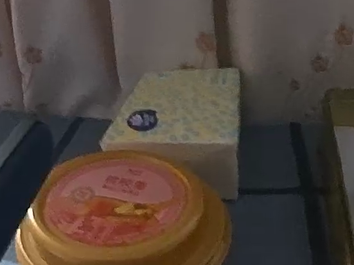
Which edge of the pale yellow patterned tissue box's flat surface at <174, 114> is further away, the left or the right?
left

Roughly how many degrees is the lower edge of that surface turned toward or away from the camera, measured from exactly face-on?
60 degrees toward

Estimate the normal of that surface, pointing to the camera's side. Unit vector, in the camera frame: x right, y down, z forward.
(-0.08, -0.84, -0.54)

